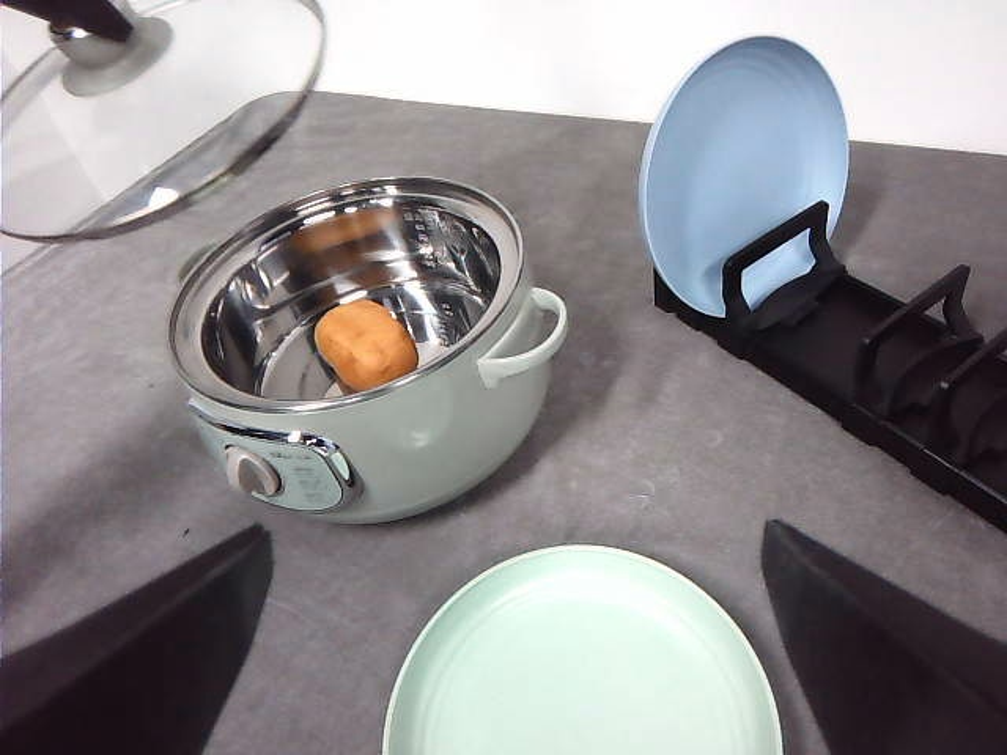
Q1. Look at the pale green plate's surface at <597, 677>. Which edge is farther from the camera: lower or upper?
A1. the upper edge

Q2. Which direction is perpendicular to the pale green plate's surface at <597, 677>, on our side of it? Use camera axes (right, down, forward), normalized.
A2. x=-0.16, y=-0.67, z=-0.72

